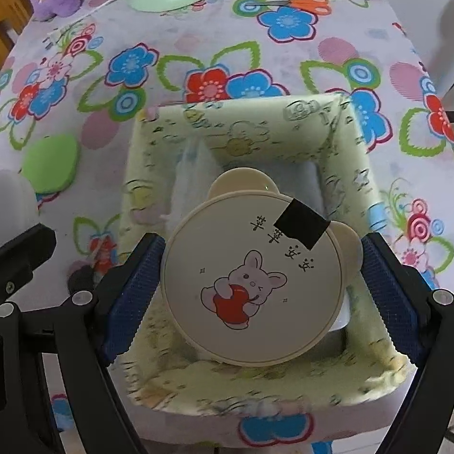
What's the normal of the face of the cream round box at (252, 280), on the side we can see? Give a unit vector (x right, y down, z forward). (-0.14, 0.03, -0.99)
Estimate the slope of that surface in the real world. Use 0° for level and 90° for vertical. 15°
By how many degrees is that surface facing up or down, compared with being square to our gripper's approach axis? 26° up
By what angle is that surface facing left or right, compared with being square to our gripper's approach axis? 2° left
